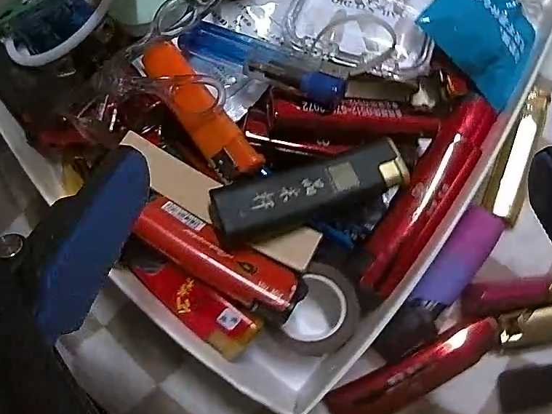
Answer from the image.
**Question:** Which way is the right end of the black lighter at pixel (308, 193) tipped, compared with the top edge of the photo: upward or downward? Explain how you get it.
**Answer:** Ends: right (402, 156); left (211, 225)
Result: Up

